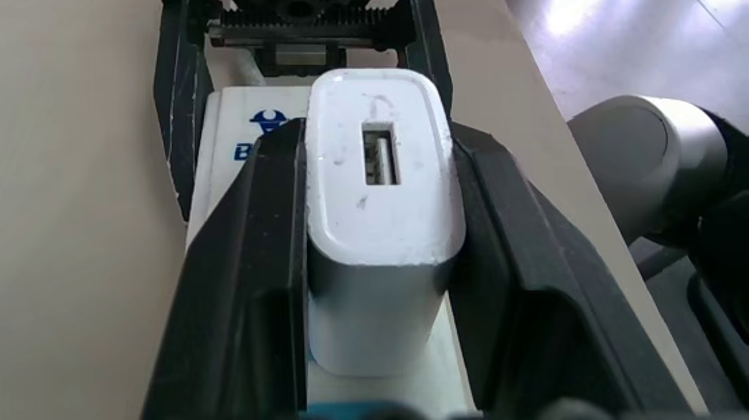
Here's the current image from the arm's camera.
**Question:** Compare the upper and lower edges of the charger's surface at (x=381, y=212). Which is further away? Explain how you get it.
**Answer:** Normal (right, down, forward): [0.12, -0.54, -0.83]
Result: The upper edge.

